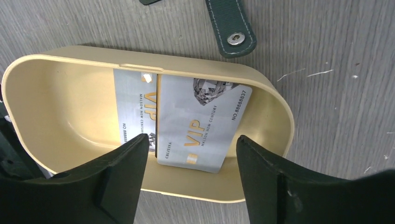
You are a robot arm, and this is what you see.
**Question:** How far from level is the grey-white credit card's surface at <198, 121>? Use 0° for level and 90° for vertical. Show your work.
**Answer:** Normal (right, down, forward): x=-0.10, y=0.47, z=-0.88
Up: x=-0.09, y=0.47, z=-0.88
Result: 0 deg

